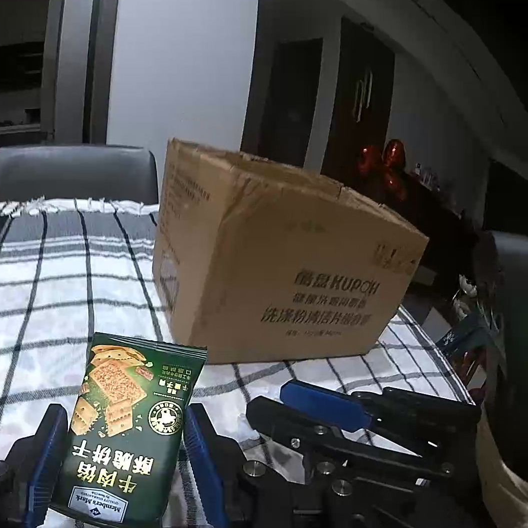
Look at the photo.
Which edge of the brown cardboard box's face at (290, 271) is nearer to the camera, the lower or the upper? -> upper
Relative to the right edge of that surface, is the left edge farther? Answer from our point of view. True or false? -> false
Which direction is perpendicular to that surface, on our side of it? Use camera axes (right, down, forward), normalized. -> x=0.44, y=0.51, z=-0.74
